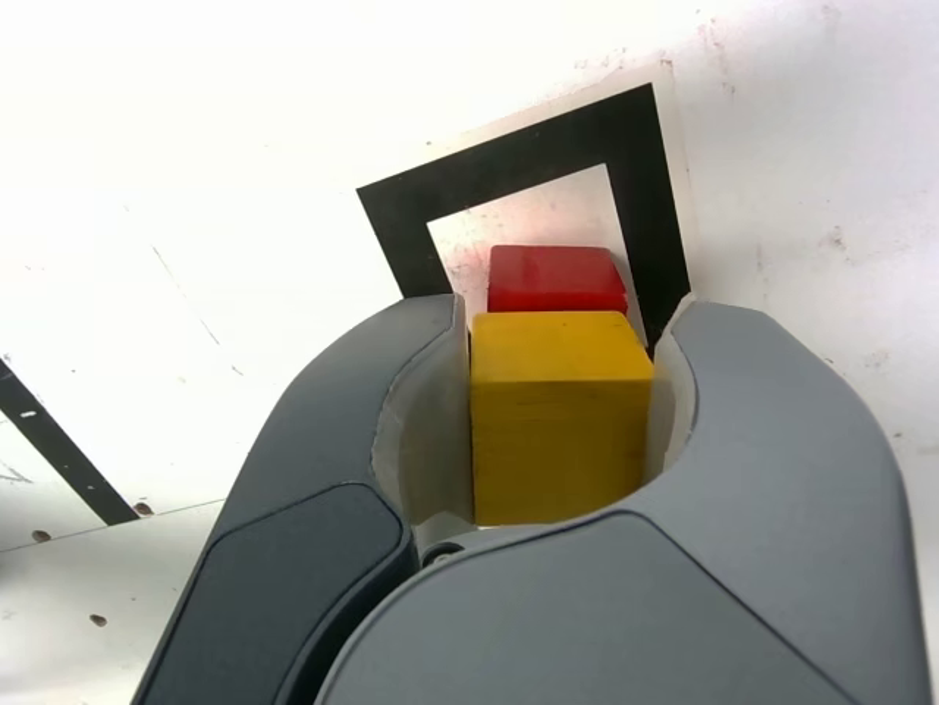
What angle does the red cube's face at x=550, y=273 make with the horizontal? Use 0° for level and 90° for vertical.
90 degrees

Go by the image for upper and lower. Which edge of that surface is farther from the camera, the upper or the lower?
upper

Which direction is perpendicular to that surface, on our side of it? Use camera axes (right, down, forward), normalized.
(-0.01, -0.87, -0.50)

